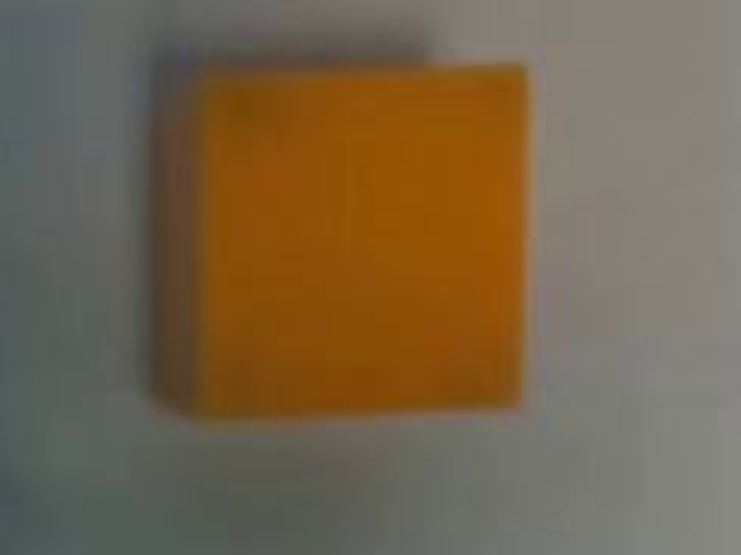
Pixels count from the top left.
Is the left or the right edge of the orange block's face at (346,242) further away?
Right.
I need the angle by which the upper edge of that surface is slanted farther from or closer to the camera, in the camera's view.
Farther by 4 degrees.
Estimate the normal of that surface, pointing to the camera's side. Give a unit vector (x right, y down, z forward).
x=0.19, y=-0.05, z=-0.98
